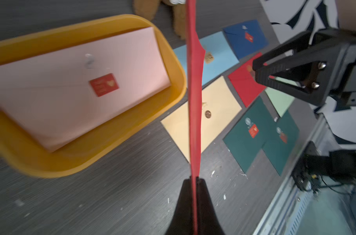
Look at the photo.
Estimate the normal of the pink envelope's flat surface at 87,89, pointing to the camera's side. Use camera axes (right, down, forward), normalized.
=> [0.58, 0.23, -0.78]
